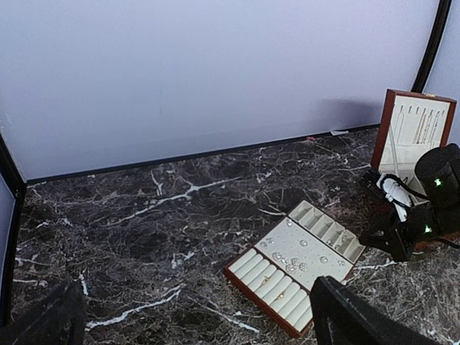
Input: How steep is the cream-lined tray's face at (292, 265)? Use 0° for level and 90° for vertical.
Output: 2 degrees
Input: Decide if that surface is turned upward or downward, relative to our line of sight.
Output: up
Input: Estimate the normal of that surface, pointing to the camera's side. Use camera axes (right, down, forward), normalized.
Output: x=0.13, y=-0.71, z=-0.69
